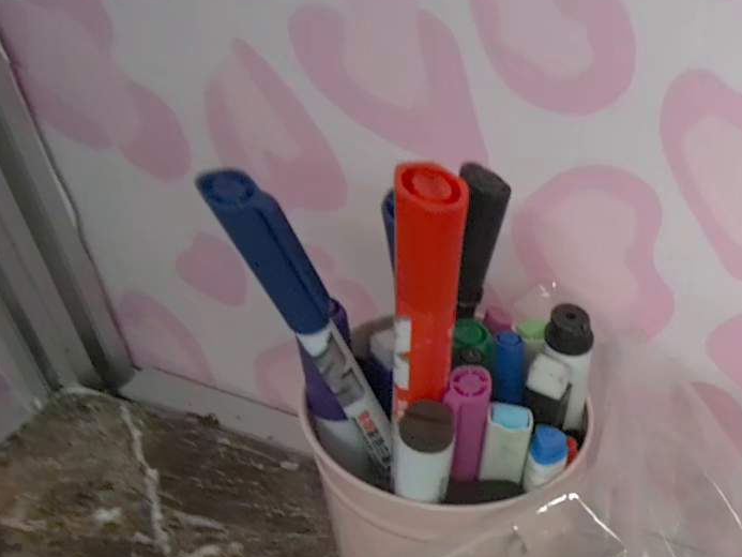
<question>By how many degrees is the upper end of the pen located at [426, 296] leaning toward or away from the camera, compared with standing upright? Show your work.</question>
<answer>Ends: upper [432, 163]; lower [420, 419]
Axis, lower to upper (right, down, forward): x=0.05, y=-0.75, z=-0.65
Up: x=-0.03, y=-0.82, z=-0.58
Result: 6 degrees toward the camera</answer>
